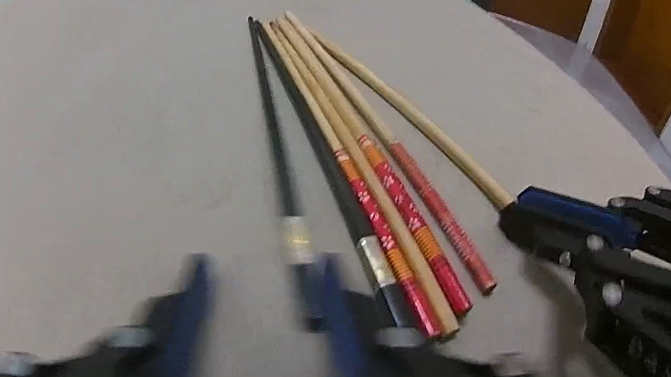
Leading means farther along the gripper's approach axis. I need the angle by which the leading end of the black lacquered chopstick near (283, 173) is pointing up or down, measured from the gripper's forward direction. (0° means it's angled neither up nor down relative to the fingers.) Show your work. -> Ends: upper (249, 17); lower (315, 329)
Axis, lower to upper (right, down, forward): (-0.24, -0.74, 0.63)
Fingers: (-0.19, -0.30, 0.93)
Result: 30 degrees up
